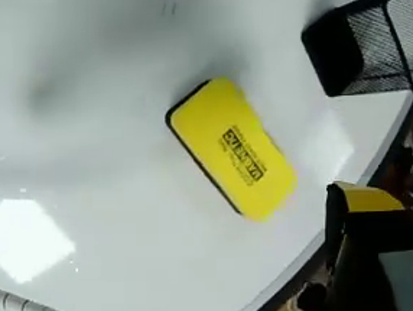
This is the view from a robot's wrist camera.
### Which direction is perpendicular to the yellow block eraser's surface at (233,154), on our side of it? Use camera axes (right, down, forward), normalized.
(0.33, 0.16, -0.93)

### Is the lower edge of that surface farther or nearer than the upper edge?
Farther.

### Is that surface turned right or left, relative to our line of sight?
Right.

